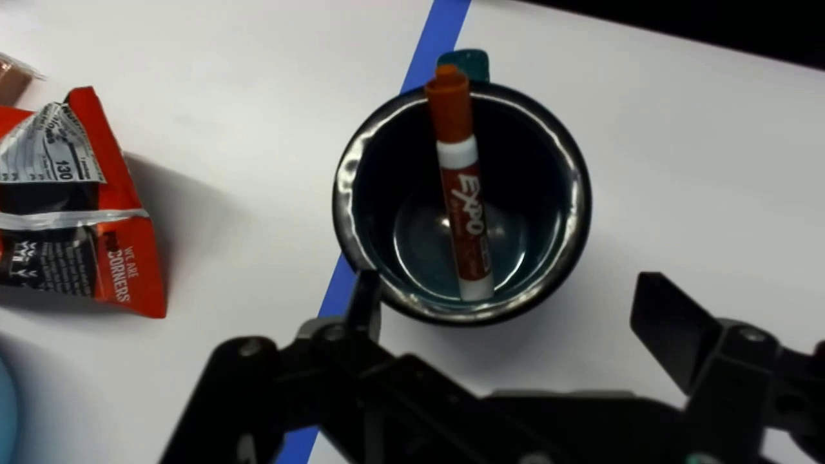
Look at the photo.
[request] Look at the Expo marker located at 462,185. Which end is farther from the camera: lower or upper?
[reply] The lower end.
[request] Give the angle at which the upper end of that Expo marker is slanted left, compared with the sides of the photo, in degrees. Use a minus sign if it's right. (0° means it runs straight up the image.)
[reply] 8
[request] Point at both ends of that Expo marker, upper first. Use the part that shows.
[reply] 445,64 and 479,300
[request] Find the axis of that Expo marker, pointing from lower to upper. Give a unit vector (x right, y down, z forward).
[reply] (-0.18, -0.79, -0.58)
